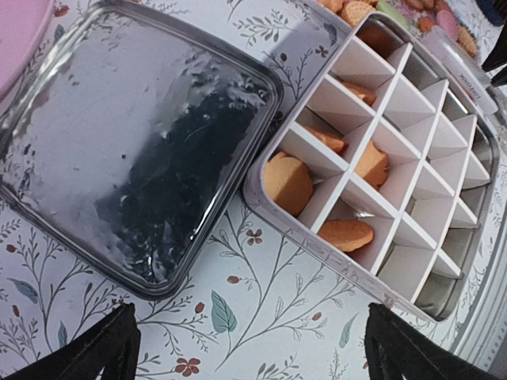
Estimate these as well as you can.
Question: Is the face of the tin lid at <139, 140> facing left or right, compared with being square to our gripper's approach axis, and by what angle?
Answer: right by 13°

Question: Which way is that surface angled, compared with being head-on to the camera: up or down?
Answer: up

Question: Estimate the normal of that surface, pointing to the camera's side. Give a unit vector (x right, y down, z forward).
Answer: [0.19, -0.10, -0.98]

